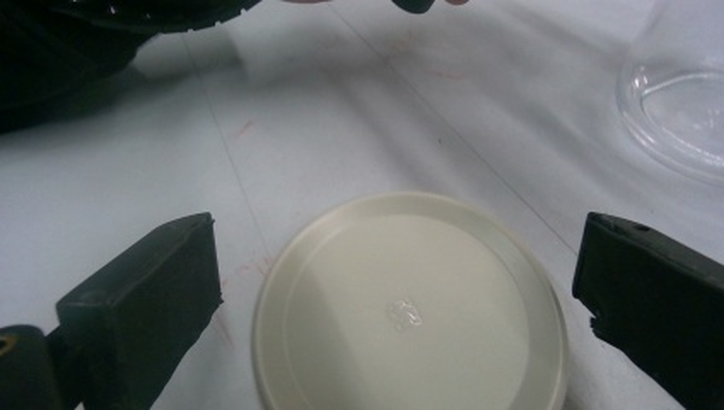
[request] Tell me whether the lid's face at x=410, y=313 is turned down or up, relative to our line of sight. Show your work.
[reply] Normal (right, down, forward): (-0.08, -0.57, -0.81)
Result: Up.
